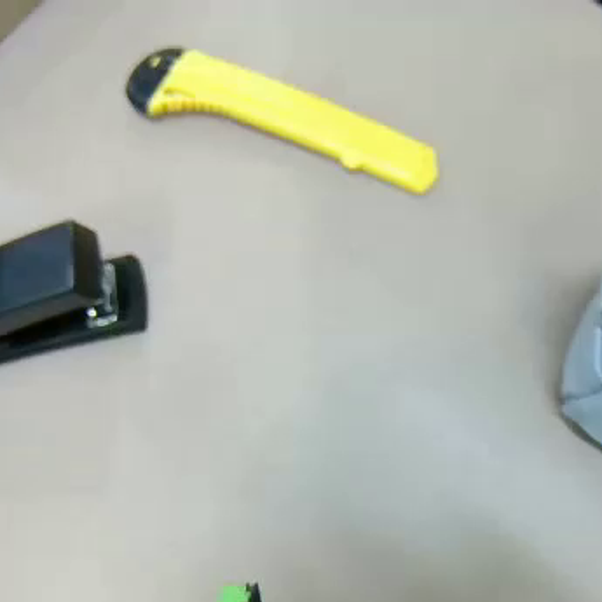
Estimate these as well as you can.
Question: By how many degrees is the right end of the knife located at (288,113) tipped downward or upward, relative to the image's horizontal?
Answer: 20 degrees down

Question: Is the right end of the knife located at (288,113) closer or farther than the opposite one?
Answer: closer

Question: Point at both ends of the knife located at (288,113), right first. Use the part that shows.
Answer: (439,175) and (134,62)

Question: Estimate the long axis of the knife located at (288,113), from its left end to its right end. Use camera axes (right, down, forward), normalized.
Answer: x=0.92, y=0.39, z=-0.09

